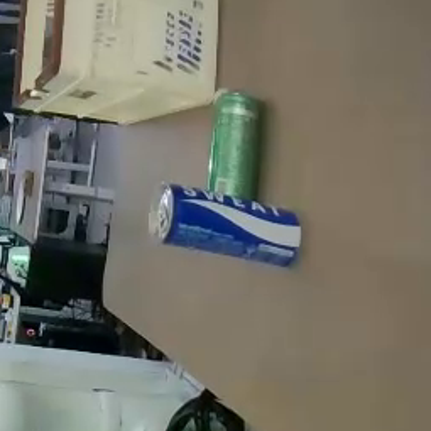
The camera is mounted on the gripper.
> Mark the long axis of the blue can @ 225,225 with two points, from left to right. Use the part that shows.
150,209 and 300,243
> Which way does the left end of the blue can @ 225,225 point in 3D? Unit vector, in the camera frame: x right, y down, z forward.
(-0.90, -0.18, -0.39)
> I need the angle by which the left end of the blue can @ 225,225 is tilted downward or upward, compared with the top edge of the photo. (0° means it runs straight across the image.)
Up by 13°.
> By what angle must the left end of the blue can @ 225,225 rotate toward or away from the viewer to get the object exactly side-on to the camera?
Turn it away from the viewer by 24°.
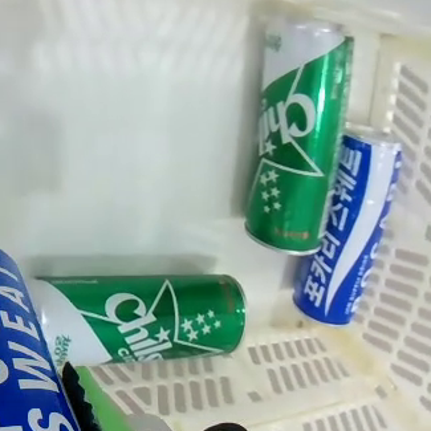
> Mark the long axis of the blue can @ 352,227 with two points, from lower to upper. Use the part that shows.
318,321 and 378,131
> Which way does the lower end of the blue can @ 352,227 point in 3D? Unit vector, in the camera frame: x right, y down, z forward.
(-0.21, 0.90, 0.37)
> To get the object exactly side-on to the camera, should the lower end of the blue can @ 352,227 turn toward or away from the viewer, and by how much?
Turn it toward the viewer by 19°.
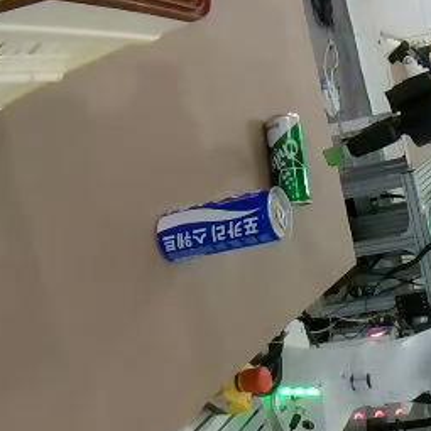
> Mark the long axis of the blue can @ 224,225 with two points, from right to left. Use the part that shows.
292,212 and 157,239
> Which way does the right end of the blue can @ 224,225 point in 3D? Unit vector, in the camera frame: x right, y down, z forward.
(0.88, -0.18, -0.44)
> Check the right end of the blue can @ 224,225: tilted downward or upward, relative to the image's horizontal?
Up.
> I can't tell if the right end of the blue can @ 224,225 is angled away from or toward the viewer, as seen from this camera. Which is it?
Toward.
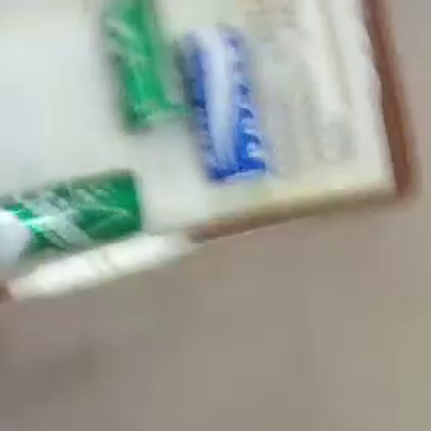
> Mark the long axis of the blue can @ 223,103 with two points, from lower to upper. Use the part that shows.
240,180 and 206,27
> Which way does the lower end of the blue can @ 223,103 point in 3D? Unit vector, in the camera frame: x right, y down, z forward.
(0.22, 0.97, -0.03)
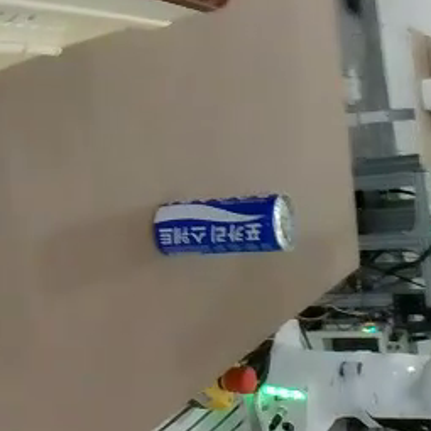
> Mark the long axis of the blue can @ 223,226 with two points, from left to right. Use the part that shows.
154,230 and 293,222
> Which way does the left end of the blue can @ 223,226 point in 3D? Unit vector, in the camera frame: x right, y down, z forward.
(-0.89, 0.06, 0.46)
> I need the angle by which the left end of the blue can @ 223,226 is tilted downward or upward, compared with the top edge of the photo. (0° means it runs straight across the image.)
Down by 4°.
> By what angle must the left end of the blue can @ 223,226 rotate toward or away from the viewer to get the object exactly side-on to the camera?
Turn it toward the viewer by 27°.
